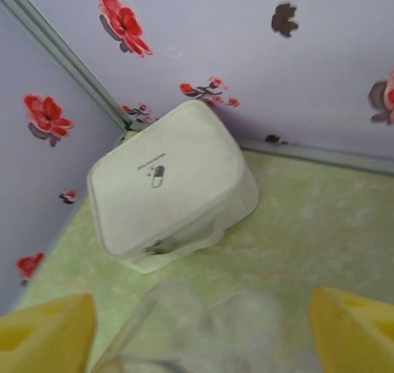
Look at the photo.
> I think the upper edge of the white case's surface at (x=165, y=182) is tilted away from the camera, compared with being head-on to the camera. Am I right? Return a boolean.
True
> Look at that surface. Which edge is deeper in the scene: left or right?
Left.
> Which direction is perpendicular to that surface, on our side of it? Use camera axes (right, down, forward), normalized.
(-0.41, -0.48, -0.78)
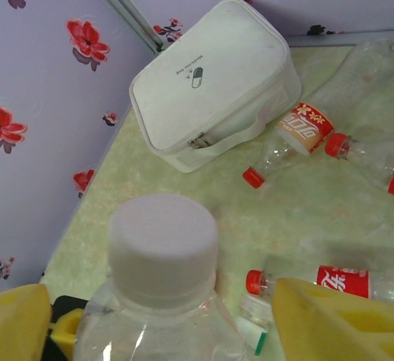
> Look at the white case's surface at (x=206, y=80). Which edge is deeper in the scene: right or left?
Left.
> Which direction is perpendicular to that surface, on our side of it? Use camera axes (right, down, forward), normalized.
(-0.48, -0.35, -0.81)
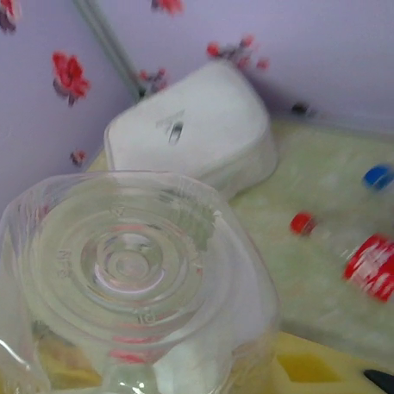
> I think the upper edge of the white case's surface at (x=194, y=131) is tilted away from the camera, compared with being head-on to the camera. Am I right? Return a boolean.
True
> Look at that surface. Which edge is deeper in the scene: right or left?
Left.
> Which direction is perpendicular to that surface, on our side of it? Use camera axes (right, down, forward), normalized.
(-0.33, -0.52, -0.79)
